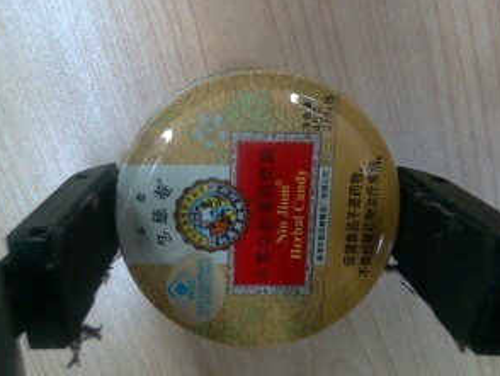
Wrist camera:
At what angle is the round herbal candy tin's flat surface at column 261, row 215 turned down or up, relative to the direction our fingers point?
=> up by 8 deg
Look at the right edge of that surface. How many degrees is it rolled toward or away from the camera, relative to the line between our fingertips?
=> toward by 1 deg
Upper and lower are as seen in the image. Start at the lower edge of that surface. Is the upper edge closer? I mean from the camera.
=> yep
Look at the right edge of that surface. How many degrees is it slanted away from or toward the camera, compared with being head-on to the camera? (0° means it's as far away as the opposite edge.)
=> away by 7 deg
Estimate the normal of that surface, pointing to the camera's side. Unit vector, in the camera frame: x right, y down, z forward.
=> (0.09, 0.22, -0.97)
